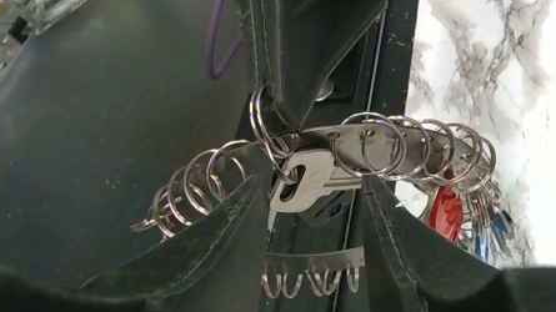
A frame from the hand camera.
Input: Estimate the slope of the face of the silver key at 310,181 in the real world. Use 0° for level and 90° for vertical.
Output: 69°
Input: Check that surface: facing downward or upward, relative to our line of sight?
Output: Down
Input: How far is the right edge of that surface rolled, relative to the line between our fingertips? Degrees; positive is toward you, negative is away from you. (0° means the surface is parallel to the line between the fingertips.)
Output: -12
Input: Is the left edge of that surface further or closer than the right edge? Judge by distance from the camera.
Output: Closer
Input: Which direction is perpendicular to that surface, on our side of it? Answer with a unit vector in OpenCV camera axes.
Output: (0.12, 0.54, -0.83)
